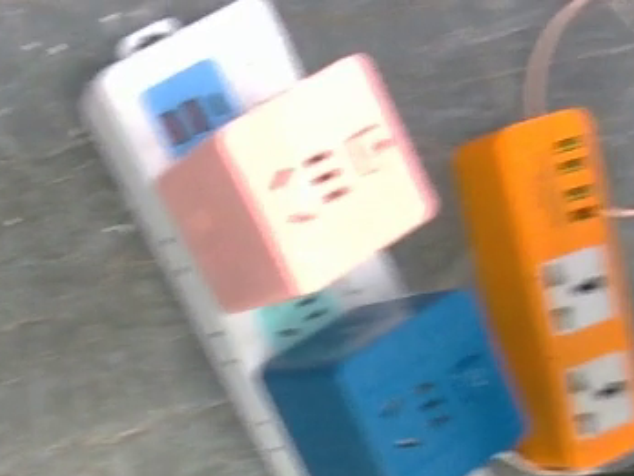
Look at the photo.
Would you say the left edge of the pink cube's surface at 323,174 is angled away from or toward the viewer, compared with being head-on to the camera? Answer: Toward the viewer
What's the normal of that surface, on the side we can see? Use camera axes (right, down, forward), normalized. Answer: x=0.53, y=-0.16, z=-0.83
